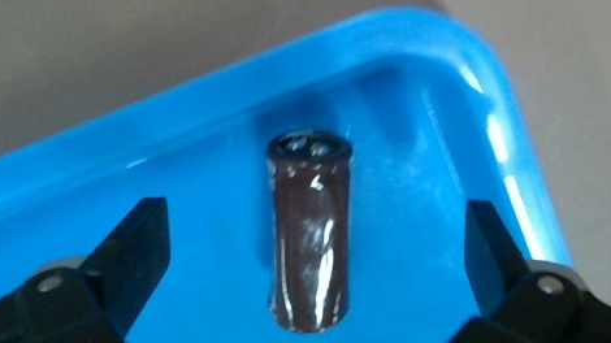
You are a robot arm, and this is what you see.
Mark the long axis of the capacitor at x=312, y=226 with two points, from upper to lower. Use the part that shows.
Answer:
x=309, y=132 and x=315, y=333
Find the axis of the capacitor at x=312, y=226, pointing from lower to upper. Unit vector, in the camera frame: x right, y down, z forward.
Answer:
x=-0.04, y=-0.91, z=-0.41
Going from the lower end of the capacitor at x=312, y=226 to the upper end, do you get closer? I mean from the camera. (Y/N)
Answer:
Y
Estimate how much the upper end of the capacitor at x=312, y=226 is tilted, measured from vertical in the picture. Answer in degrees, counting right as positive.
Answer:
-2
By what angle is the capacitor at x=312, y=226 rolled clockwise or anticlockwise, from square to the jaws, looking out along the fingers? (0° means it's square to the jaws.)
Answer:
0 deg
